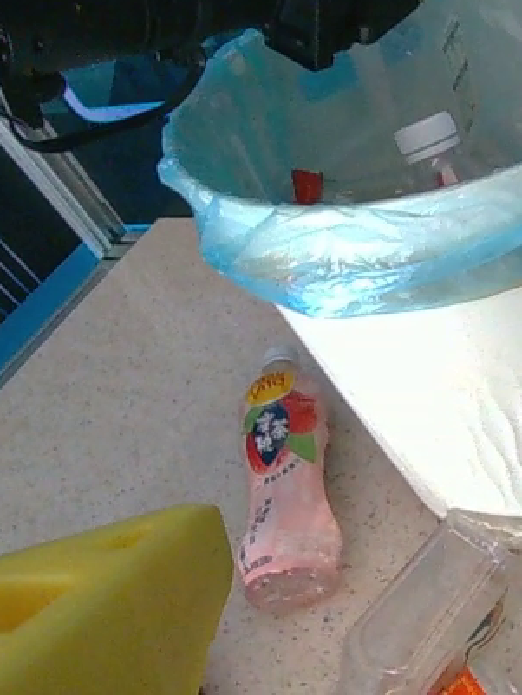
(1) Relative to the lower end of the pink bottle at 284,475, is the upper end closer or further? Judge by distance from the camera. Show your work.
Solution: Ends: upper 277,349; lower 293,611
Axis, lower to upper (right, down, forward): x=-0.03, y=-0.73, z=0.69
Result: Further.
